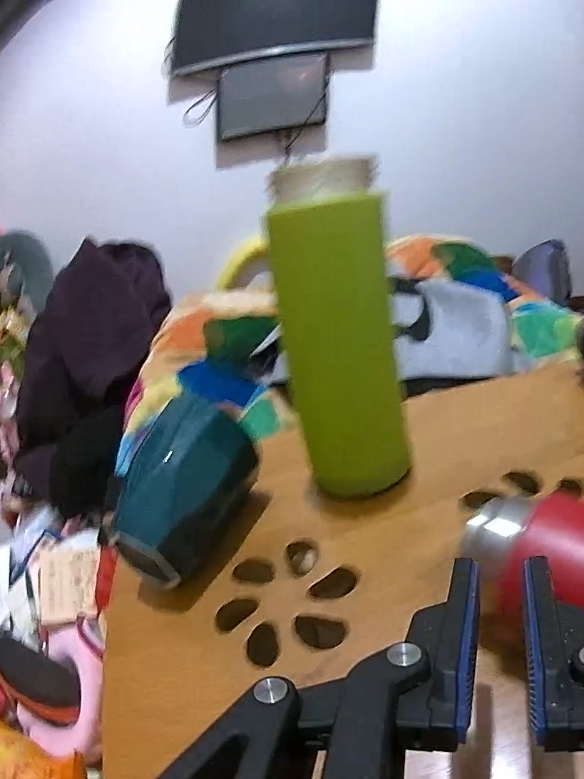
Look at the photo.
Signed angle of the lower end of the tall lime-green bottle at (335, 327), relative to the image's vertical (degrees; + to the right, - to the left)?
8
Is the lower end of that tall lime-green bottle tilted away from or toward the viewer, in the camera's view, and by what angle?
20 degrees away
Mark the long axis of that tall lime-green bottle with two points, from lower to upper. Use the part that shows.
(366, 495) and (320, 159)
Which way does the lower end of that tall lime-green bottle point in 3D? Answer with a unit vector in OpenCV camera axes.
[0.23, 0.89, 0.40]
